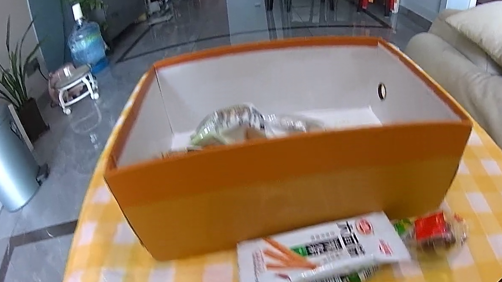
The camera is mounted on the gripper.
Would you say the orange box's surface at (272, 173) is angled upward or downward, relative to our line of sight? down
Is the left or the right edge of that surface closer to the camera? left
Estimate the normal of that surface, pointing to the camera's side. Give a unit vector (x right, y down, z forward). x=0.08, y=0.56, z=-0.82
